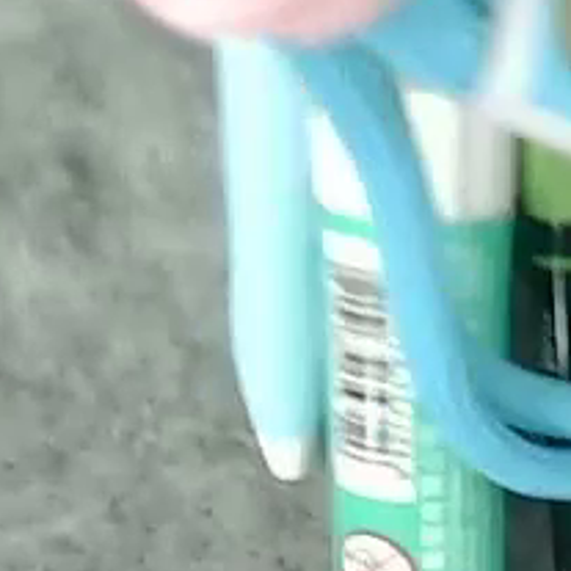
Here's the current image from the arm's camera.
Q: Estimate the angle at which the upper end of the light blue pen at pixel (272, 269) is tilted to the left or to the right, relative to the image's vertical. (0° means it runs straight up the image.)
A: 5 deg to the left
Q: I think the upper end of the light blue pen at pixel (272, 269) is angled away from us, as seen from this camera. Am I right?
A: No
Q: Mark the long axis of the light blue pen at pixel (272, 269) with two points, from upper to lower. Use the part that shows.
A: (251, 42) and (291, 480)
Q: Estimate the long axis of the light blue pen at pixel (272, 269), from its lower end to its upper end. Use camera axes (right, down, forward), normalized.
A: (-0.05, -0.96, -0.26)
